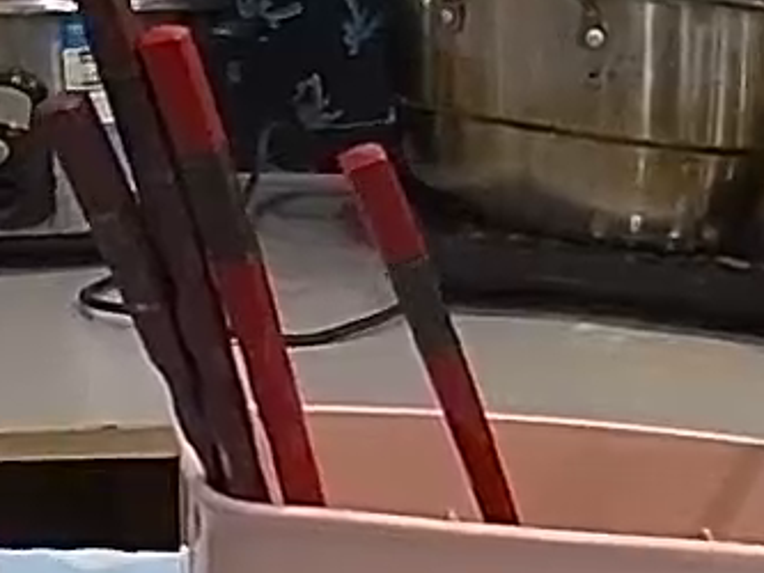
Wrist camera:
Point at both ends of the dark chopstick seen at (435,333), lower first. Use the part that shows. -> (503,525) and (357,145)
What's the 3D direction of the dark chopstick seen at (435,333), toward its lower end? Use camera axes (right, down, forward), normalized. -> x=0.30, y=0.79, z=0.53
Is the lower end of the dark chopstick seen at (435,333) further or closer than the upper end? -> Further
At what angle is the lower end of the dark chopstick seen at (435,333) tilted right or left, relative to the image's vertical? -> 21 degrees right
